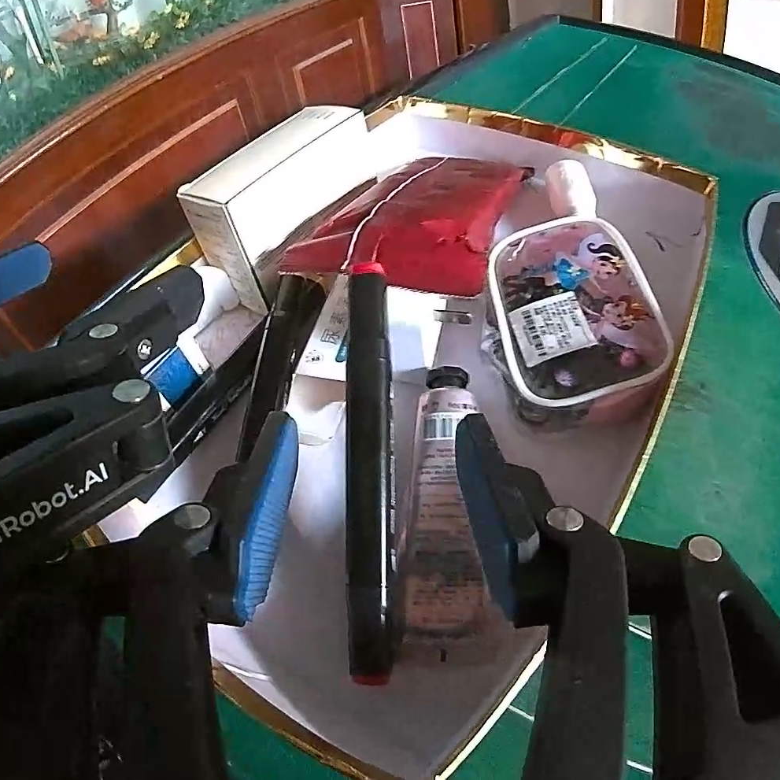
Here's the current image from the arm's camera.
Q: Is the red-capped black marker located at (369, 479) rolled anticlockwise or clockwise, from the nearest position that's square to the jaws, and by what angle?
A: 1 degree anticlockwise.
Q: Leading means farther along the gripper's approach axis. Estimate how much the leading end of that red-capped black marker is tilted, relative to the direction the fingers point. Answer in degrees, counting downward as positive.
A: -49
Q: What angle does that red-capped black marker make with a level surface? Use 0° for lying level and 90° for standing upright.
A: 17 degrees.
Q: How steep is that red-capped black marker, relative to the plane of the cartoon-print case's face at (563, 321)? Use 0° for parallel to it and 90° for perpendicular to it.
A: 15 degrees.
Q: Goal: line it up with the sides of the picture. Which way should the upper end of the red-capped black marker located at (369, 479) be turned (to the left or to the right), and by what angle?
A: Turn it 1 degree right.
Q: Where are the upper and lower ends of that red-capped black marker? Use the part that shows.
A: (367, 270) and (372, 684)
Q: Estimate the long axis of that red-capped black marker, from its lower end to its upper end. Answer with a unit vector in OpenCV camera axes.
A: x=-0.02, y=-0.96, z=0.28
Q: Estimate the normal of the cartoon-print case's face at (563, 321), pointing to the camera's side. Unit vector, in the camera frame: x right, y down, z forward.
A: x=-0.30, y=-0.50, z=-0.81
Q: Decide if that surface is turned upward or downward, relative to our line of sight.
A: Up.
